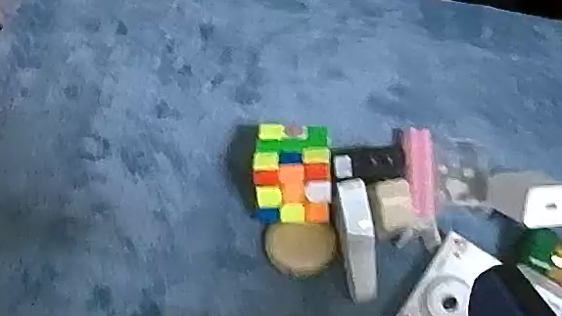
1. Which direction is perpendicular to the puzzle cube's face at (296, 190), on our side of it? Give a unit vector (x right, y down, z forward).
[0.00, 0.54, -0.84]
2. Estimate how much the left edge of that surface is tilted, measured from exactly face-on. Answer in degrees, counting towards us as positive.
2
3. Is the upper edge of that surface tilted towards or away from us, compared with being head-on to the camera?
towards
